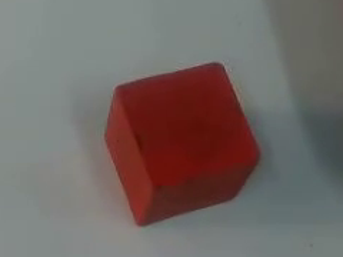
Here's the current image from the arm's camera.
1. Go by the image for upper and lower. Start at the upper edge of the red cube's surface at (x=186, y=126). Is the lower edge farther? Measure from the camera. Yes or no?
no
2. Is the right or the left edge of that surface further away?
right
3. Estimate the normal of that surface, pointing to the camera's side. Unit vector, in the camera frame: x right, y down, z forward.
x=0.16, y=-0.44, z=-0.88
